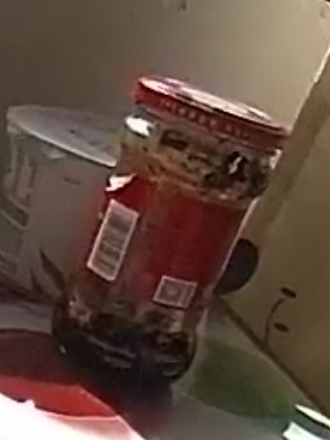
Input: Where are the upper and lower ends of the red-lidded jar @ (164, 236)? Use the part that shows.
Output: (222, 96) and (106, 379)
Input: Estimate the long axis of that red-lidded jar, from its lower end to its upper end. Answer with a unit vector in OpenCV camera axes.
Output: [0.36, -0.90, -0.24]
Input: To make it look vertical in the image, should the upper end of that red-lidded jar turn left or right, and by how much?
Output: Turn it 22 degrees left.
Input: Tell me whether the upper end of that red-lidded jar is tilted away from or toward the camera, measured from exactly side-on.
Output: Toward.
